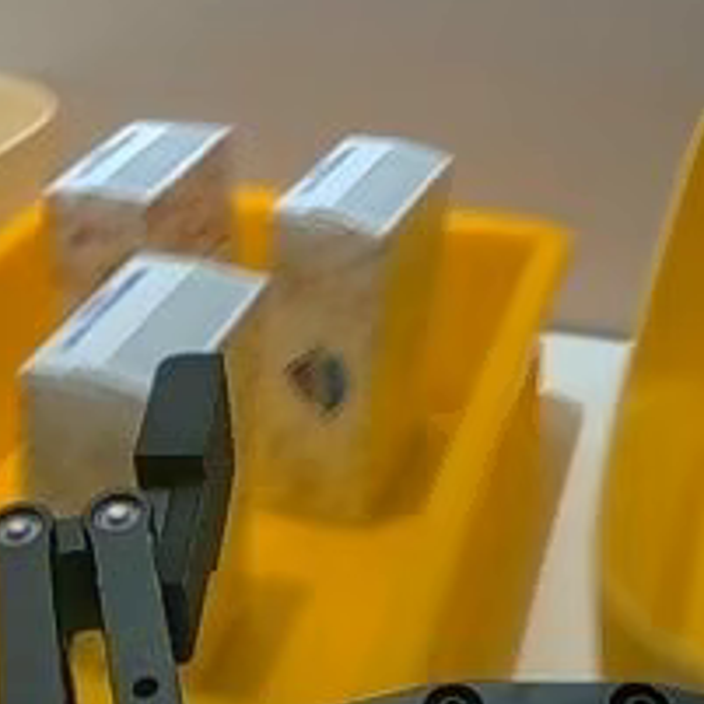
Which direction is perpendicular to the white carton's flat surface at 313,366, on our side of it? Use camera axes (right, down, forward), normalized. [-0.38, 0.45, -0.80]
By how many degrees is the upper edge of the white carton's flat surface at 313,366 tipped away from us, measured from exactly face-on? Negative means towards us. -30
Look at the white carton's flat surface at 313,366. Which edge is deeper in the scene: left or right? Left.
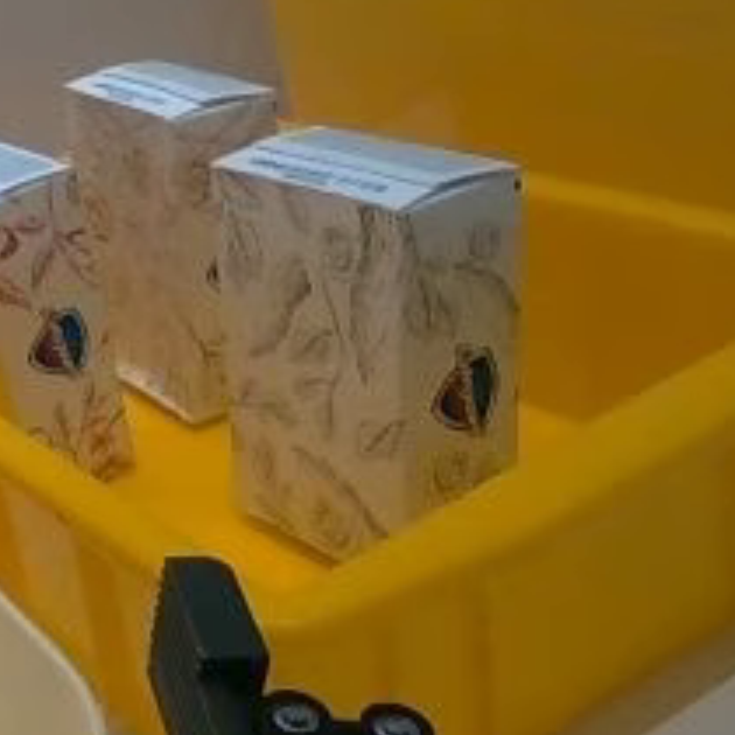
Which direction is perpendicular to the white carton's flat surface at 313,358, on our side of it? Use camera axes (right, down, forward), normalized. [-0.69, 0.32, -0.65]
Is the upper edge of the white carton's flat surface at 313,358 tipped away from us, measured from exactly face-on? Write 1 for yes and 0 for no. 0
